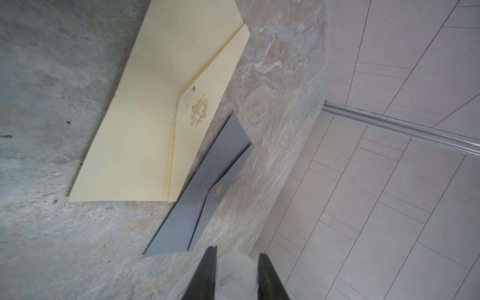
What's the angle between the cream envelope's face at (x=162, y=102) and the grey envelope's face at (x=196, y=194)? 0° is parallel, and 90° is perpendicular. 0 deg.
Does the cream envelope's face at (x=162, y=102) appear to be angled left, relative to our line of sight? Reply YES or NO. NO
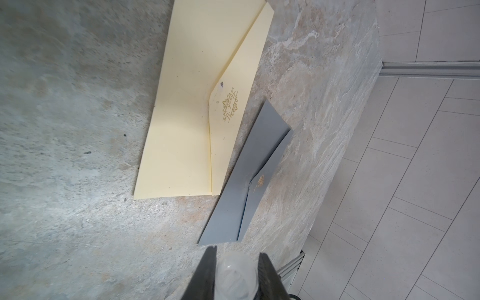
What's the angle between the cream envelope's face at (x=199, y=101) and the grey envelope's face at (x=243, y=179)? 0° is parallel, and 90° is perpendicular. 1 deg.
